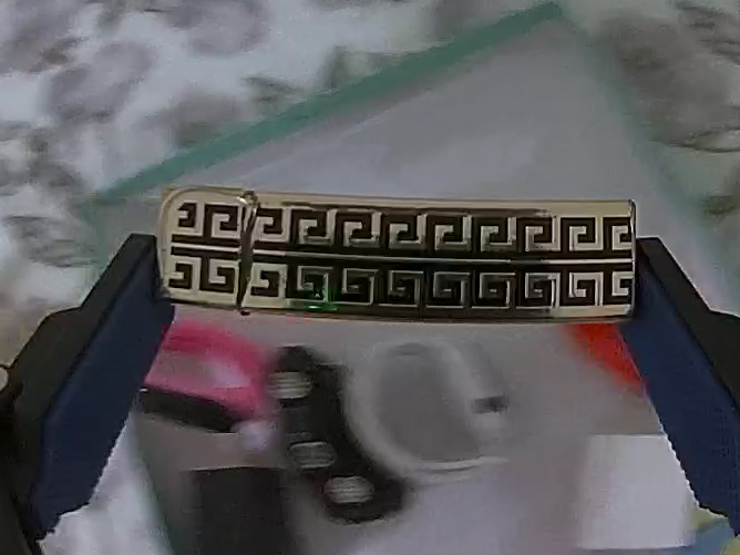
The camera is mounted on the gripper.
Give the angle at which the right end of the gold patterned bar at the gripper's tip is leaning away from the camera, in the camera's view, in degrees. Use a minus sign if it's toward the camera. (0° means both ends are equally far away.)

-2

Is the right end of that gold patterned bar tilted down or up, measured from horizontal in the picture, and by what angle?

Down by 2 degrees

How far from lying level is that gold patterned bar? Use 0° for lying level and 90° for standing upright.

8 degrees

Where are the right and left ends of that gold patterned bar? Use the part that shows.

[634, 262] and [157, 245]

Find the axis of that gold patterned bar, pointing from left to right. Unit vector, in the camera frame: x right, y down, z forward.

(1.00, 0.05, -0.07)

